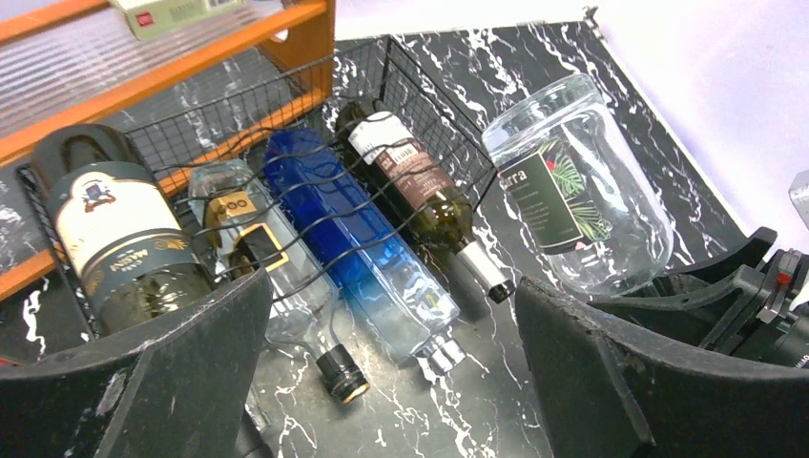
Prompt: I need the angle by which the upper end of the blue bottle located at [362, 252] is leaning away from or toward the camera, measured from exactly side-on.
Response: 19° away from the camera

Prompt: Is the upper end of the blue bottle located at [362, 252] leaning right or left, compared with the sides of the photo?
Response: left

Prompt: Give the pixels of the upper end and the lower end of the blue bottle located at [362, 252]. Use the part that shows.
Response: [274, 134] and [450, 370]

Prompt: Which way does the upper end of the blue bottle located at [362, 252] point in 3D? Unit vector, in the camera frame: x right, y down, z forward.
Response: (-0.60, -0.75, 0.27)

